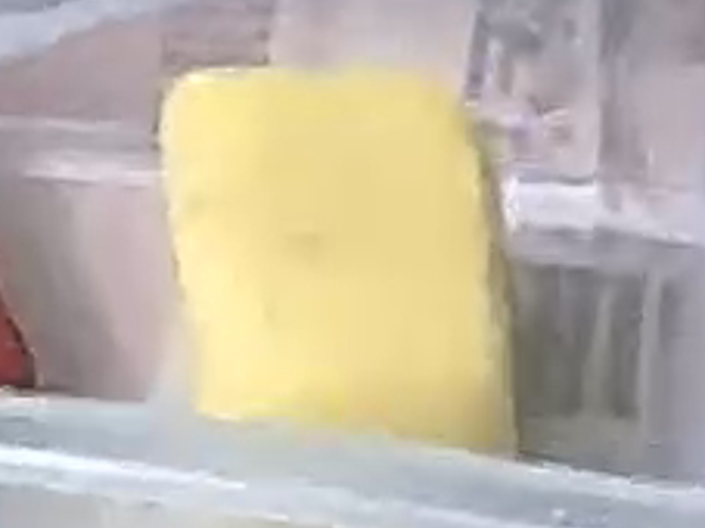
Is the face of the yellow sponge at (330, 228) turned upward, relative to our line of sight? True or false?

true

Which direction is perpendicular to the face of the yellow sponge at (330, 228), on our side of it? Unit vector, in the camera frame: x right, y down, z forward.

[-0.03, -0.81, -0.59]

